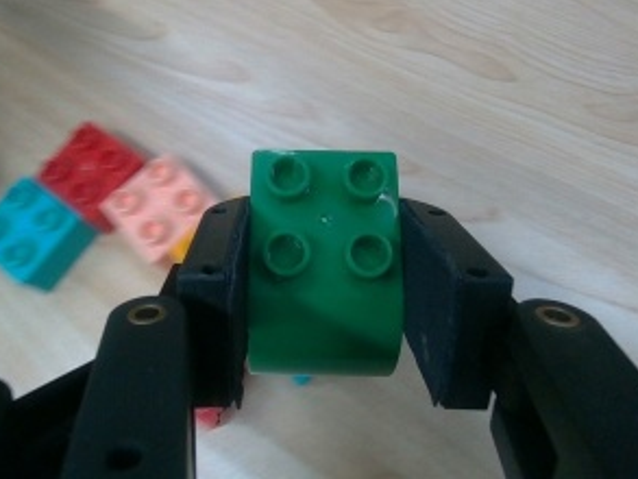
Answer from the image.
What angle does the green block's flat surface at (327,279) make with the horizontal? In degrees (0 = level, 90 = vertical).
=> 8°
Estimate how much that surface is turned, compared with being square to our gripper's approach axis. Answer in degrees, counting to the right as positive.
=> -2
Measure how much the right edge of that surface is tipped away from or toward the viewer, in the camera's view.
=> 5° away
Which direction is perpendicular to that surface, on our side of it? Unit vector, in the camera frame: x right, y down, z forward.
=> (0.07, -0.19, -0.98)
